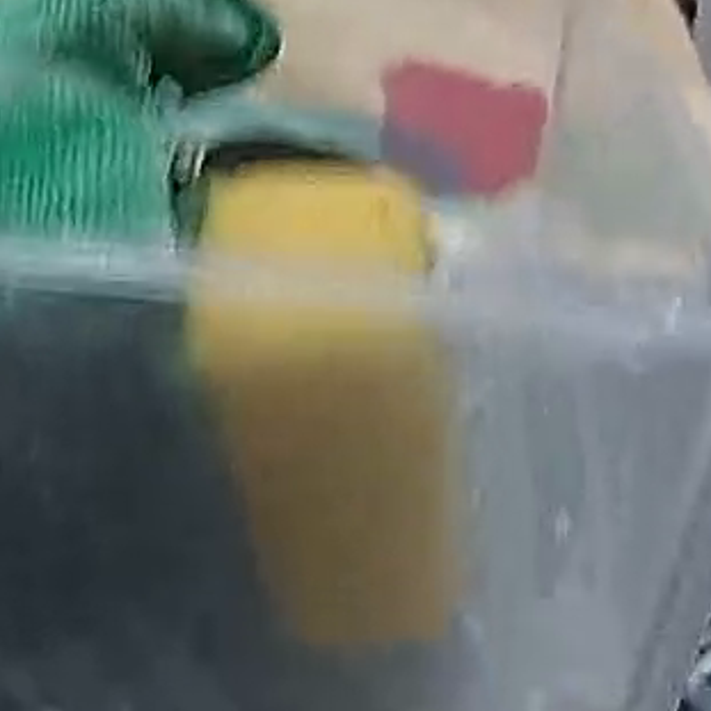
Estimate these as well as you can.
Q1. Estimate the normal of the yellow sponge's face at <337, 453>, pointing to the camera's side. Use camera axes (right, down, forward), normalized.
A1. (-0.08, 0.55, -0.83)

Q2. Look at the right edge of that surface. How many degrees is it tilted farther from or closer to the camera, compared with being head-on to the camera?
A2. 6 degrees closer to the camera

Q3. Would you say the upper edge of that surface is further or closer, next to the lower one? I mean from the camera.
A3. Closer

